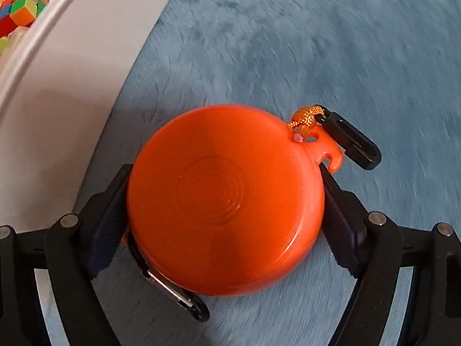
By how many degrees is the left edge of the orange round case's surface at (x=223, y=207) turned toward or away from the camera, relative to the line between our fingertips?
7° away.
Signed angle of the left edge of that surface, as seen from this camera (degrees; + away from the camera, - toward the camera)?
7
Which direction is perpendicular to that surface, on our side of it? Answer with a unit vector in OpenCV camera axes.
x=-0.09, y=-0.20, z=-0.98
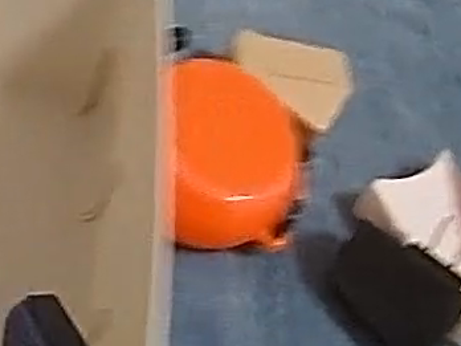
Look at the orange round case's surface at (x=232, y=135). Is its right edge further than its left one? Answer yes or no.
Yes.
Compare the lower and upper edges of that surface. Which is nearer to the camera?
Lower.
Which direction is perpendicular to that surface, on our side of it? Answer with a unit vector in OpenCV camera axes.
x=0.43, y=-0.47, z=-0.77
